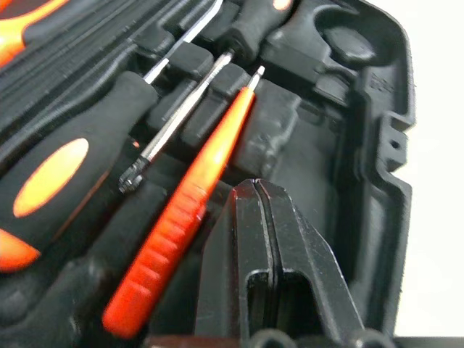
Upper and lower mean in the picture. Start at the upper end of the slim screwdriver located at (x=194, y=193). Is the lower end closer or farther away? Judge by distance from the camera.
Closer.
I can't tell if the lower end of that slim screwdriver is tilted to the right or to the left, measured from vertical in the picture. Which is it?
Left.
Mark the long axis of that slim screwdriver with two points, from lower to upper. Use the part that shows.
(x=116, y=335) and (x=263, y=67)
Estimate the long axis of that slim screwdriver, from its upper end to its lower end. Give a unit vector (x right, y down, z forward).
[-0.39, 0.79, -0.46]
